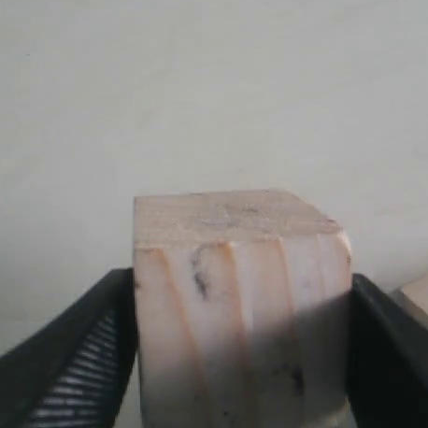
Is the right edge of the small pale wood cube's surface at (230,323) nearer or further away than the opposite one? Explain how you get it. Normal (right, down, forward): x=0.14, y=0.21, z=-0.97
Result: further away
